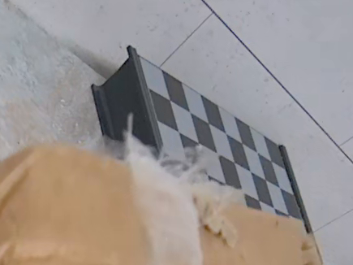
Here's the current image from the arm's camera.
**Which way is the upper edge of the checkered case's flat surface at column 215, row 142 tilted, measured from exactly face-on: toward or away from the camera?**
Away

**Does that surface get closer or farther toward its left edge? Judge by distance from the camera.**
Closer

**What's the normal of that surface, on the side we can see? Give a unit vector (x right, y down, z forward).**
(0.77, -0.54, -0.35)

